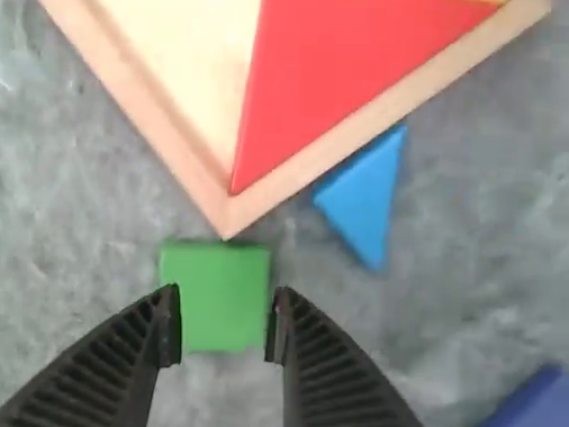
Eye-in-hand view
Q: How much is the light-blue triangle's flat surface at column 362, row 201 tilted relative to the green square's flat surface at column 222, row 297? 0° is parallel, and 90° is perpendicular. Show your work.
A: Normal (right, down, forward): (0.16, 0.26, -0.95)
Other normal: (0.16, 0.18, -0.97)
Result: 4 degrees
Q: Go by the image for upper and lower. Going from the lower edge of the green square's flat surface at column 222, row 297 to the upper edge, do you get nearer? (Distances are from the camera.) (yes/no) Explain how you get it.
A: Normal (right, down, forward): (0.16, 0.18, -0.97)
Result: yes
